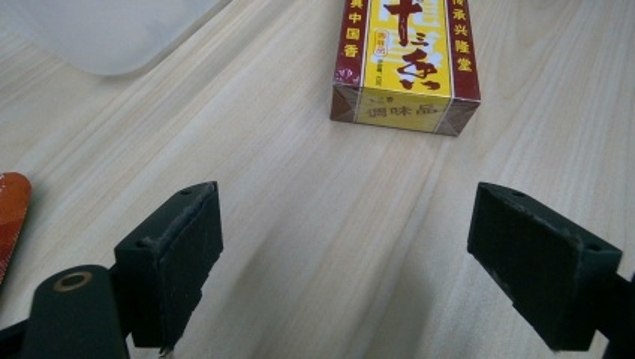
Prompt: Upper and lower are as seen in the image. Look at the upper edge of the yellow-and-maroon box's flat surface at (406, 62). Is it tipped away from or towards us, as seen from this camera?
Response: Away.

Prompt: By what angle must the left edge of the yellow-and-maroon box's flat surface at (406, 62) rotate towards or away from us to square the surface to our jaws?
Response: Turn it 1 deg away from us.

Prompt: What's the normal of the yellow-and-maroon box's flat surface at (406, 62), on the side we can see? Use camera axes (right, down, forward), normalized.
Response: [0.01, -0.45, -0.90]

